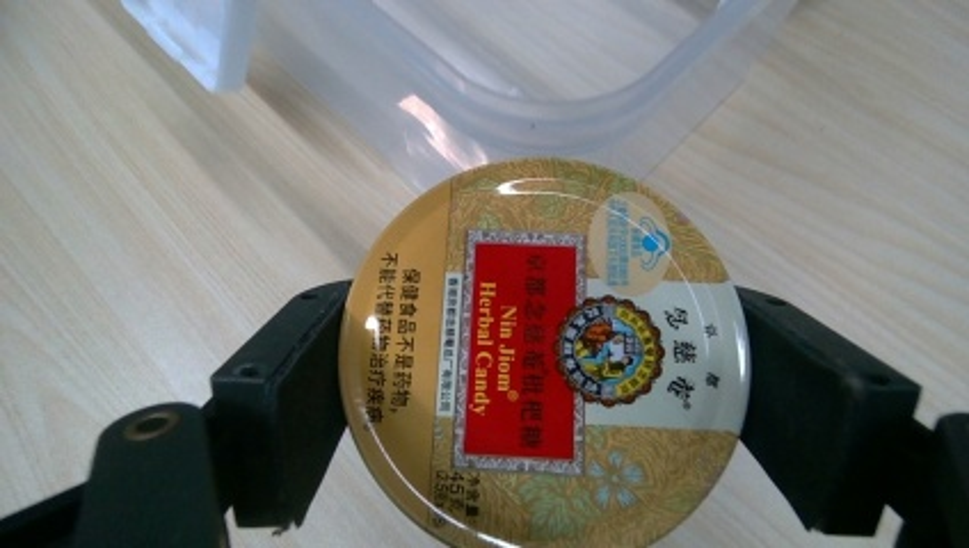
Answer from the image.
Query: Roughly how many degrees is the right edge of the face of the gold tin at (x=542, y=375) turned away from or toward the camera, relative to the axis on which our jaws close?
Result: toward by 3°
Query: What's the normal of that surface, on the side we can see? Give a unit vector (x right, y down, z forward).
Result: x=-0.04, y=-0.23, z=-0.97
